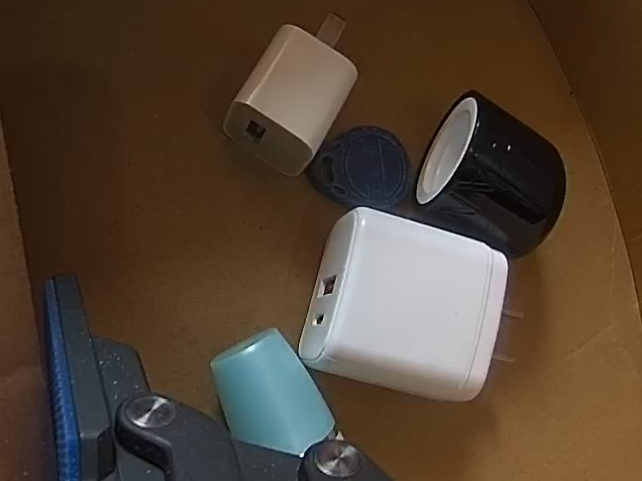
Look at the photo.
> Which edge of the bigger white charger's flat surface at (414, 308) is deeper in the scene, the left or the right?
the right edge
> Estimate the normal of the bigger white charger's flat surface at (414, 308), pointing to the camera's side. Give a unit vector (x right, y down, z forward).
[0.28, -0.20, -0.94]
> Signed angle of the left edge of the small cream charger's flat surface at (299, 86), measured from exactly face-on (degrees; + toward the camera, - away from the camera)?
16
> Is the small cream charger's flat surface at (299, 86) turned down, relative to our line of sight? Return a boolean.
false
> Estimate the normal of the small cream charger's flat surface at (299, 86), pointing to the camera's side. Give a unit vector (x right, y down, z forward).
[0.30, -0.15, -0.94]
